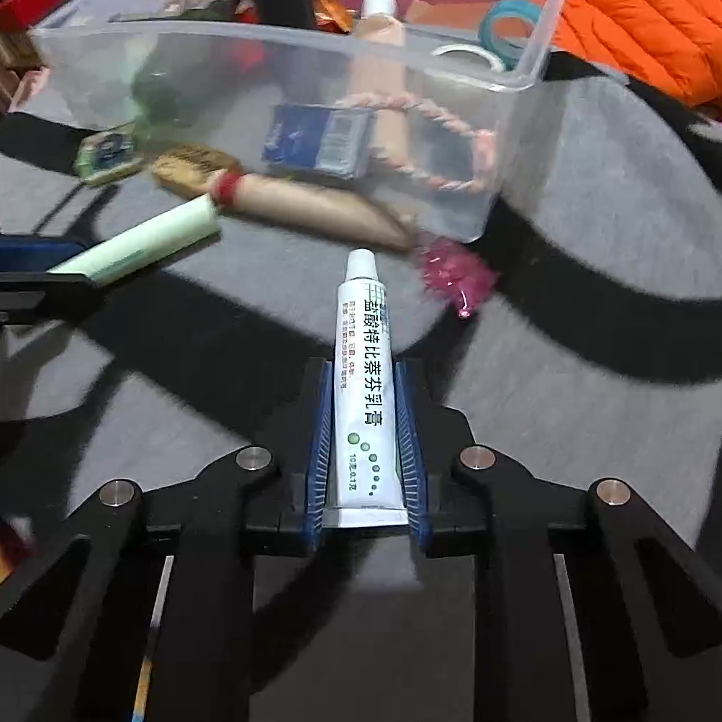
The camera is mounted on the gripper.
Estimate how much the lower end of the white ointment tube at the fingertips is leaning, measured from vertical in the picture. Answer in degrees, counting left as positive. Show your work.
Ends: lower (367, 528); upper (359, 249)
Result: -2

